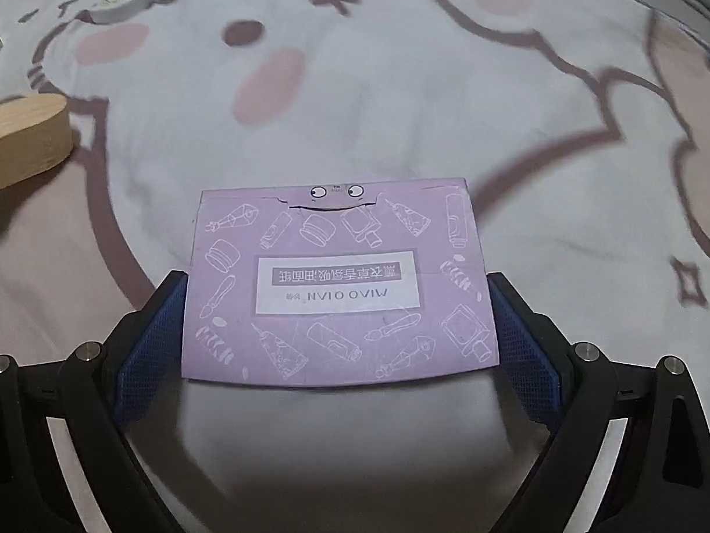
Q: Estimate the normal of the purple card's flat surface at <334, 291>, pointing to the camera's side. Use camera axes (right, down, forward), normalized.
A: x=0.00, y=-0.34, z=-0.94
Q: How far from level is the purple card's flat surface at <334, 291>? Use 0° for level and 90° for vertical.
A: 3°
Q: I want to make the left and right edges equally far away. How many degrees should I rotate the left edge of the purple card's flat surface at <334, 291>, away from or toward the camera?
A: turn it toward the camera by 3°
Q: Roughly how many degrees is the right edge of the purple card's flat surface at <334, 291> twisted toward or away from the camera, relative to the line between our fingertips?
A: toward the camera by 2°
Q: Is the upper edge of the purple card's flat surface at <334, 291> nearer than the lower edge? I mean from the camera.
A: no
